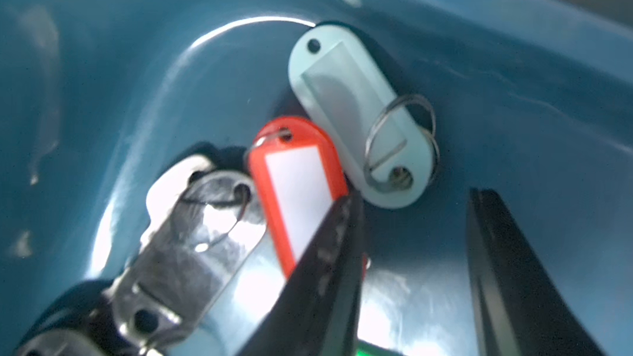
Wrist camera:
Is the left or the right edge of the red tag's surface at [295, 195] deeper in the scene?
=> Left.
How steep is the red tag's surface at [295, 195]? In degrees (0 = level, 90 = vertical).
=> 2 deg.
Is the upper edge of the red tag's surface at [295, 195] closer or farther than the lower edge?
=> Closer.
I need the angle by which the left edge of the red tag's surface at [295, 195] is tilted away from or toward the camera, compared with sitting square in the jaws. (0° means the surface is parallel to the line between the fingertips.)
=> Toward by 3 deg.
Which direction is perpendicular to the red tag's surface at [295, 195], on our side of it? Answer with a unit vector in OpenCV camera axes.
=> (-0.16, 0.29, -0.94)
